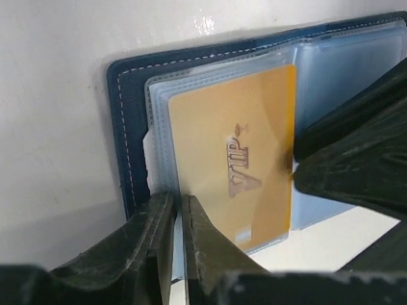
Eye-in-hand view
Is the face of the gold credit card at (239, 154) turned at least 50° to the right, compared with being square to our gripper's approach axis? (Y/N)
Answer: N
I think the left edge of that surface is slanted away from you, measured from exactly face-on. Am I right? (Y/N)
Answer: N
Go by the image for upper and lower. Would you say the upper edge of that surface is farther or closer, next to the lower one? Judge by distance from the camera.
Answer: Closer
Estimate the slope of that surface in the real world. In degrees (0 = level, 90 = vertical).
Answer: 4°
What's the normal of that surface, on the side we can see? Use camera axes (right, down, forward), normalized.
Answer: [0.46, 0.37, -0.81]
